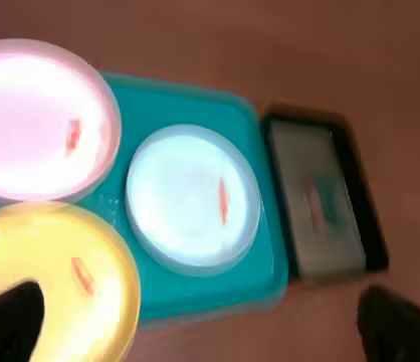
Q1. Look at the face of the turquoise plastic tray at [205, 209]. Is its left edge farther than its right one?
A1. no

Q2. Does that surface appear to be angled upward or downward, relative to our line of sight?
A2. upward

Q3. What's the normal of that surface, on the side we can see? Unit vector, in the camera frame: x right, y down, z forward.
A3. x=0.48, y=-0.33, z=-0.81

